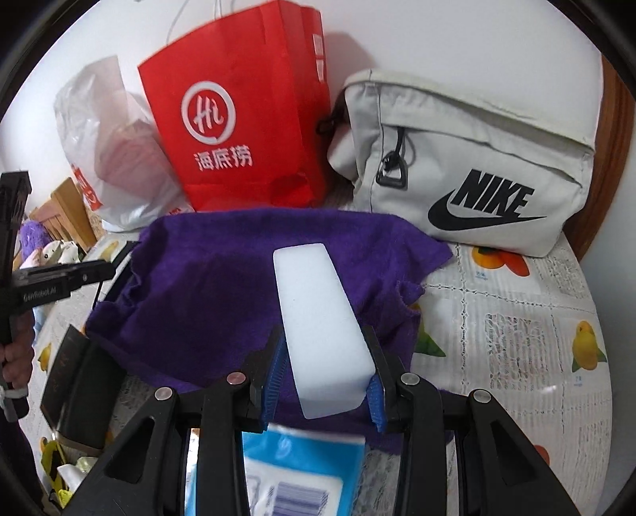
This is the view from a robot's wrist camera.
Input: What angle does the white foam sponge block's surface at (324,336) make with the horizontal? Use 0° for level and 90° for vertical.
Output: 5°
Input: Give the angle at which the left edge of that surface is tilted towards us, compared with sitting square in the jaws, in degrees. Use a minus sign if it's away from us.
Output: -3
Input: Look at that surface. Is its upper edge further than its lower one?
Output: yes
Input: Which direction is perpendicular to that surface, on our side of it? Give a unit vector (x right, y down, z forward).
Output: x=-0.06, y=-0.75, z=-0.66
